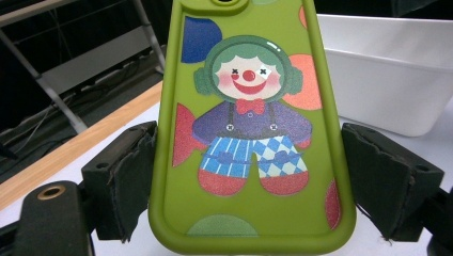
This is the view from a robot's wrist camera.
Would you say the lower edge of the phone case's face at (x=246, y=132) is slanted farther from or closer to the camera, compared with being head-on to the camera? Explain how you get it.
Normal (right, down, forward): (0.01, -0.37, -0.93)
Result: Closer.
